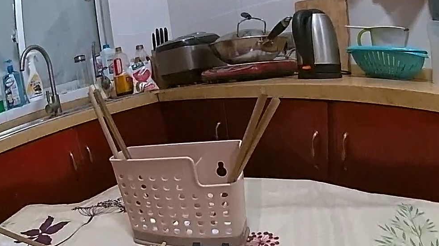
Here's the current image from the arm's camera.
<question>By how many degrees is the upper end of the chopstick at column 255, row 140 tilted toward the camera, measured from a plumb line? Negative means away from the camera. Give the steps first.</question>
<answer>Ends: upper column 276, row 97; lower column 233, row 183
Axis, lower to upper (right, down, forward): [0.26, -0.74, -0.62]
Up: [-0.12, -0.97, -0.19]
Result: 28</answer>
